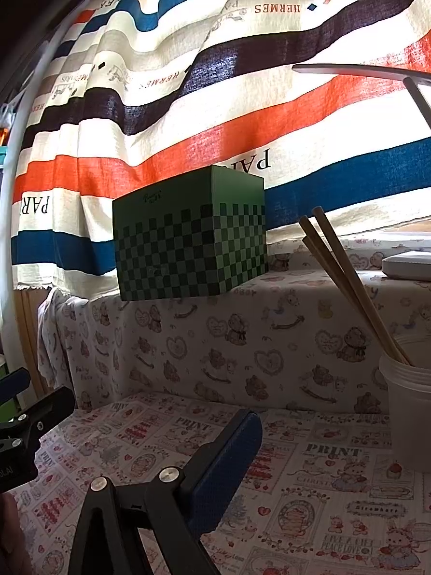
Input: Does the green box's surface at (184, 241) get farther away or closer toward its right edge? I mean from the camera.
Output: Closer.
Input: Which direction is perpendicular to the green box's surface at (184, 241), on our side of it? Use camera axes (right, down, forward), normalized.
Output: x=-0.53, y=0.24, z=-0.81
